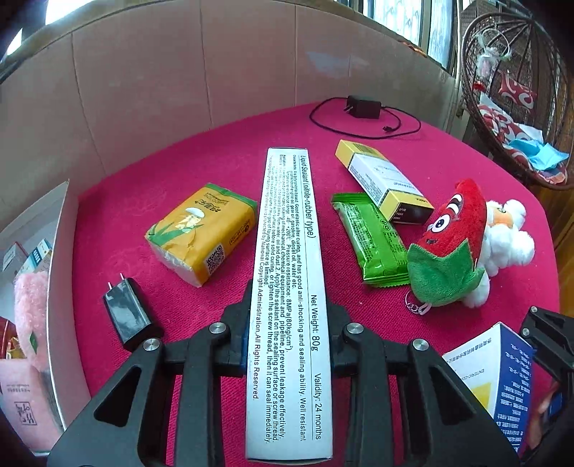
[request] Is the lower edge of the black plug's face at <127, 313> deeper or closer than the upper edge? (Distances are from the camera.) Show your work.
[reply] Normal (right, down, forward): [0.05, -0.67, -0.74]
Result: Closer
